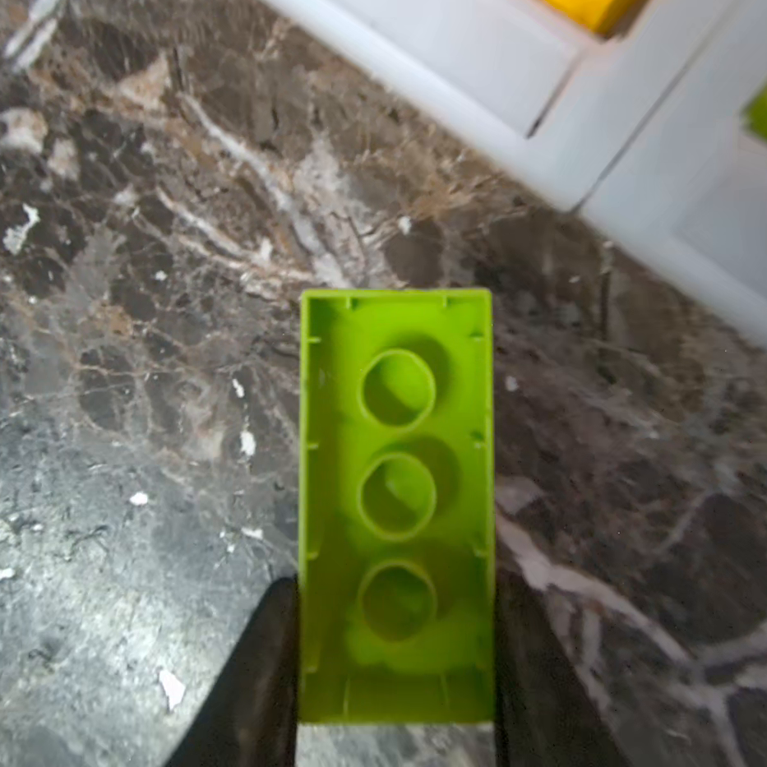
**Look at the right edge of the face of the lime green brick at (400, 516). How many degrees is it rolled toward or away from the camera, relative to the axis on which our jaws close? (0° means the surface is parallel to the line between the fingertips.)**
1° toward the camera.

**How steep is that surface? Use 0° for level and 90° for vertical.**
1°.

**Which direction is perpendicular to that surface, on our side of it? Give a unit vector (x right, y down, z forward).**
(-0.02, 0.00, -1.00)

